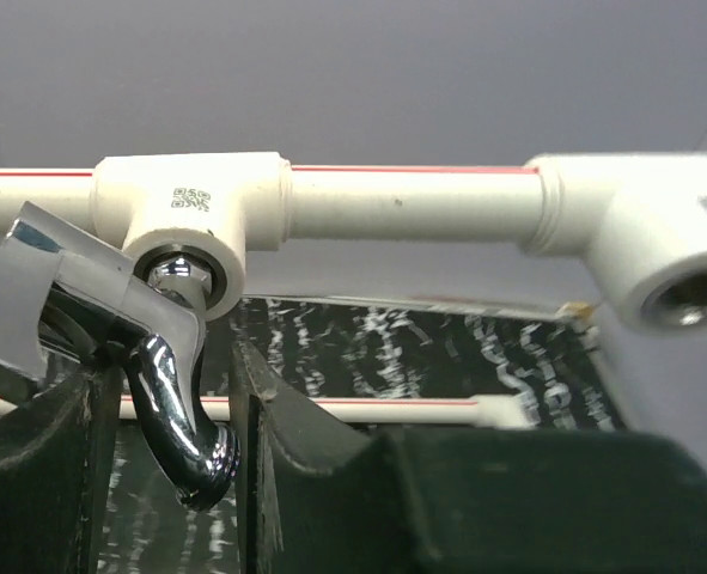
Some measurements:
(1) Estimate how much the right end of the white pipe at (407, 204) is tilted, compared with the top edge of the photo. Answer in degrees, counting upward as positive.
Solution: -2
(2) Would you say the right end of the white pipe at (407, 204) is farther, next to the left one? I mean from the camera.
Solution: Yes
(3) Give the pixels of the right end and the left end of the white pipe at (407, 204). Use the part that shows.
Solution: (542, 208) and (291, 200)
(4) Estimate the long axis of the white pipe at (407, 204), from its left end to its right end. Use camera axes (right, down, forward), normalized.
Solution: [0.98, 0.04, 0.20]
